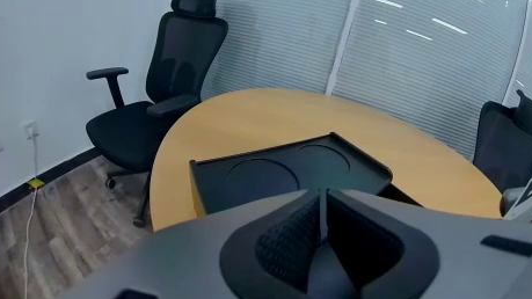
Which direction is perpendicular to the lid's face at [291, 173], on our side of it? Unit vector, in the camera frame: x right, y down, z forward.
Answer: x=0.14, y=-0.79, z=-0.59
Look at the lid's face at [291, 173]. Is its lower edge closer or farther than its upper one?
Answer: closer
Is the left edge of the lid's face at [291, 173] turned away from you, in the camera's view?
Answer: no
